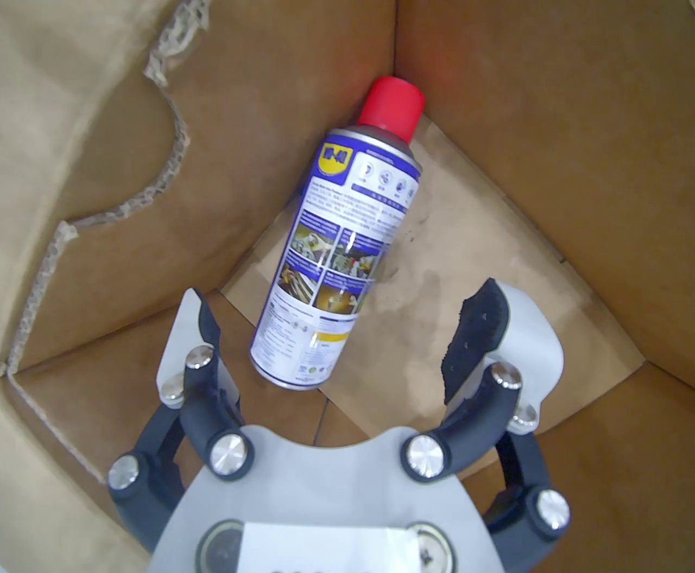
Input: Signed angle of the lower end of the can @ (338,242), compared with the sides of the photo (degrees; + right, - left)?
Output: -23
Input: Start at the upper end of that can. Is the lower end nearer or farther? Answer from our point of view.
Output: Farther.
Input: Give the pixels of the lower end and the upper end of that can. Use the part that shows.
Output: (278,386) and (405,81)
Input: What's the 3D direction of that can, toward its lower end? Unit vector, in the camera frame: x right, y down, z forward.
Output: x=-0.40, y=0.89, z=0.24
